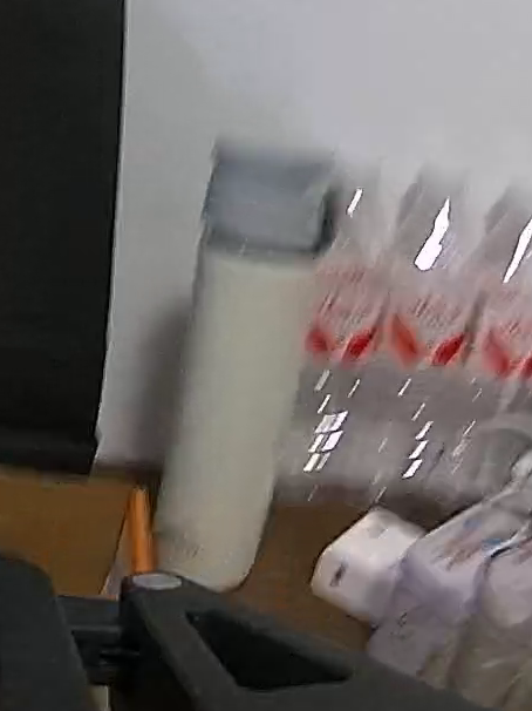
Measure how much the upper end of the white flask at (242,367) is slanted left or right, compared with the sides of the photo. 10 degrees right.
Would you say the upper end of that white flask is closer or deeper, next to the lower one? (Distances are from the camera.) Closer.
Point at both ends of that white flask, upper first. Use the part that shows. (273,146) and (193,584)
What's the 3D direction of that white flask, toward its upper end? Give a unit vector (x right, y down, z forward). [0.18, -0.92, -0.35]
